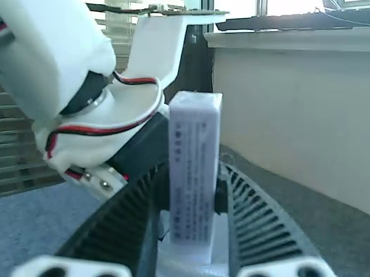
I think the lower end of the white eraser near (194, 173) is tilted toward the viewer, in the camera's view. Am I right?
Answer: No.
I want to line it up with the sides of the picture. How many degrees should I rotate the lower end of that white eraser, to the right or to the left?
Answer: Turn it 1 degree to the right.
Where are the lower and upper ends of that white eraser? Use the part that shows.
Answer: (192, 264) and (195, 91)
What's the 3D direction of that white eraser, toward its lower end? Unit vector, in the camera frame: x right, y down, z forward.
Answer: [0.00, 0.87, 0.50]
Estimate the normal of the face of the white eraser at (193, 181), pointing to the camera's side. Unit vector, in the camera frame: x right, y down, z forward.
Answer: [-0.12, 0.49, -0.86]
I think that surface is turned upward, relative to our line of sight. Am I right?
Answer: No.
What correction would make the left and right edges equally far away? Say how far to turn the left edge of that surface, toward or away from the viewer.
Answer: Turn it 7 degrees toward the viewer.
